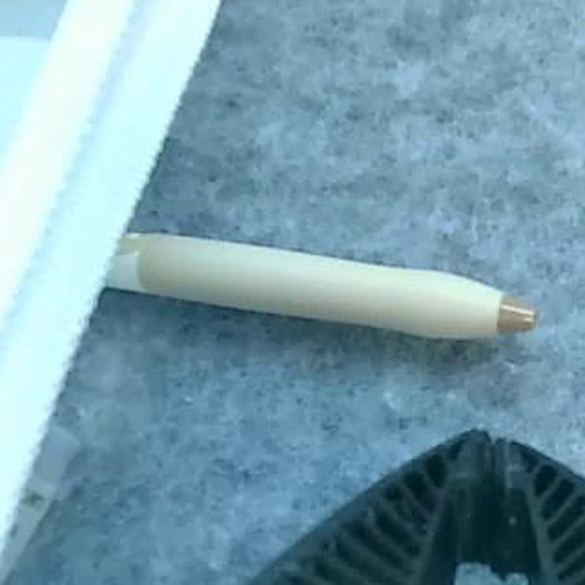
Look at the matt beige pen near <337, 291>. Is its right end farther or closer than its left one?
closer

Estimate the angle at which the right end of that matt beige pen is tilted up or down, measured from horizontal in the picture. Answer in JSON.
{"direction": "down", "degrees": 9}

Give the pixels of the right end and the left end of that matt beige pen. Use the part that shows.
<535, 321> and <111, 257>

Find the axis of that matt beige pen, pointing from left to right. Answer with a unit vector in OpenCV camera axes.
x=0.90, y=0.14, z=-0.41

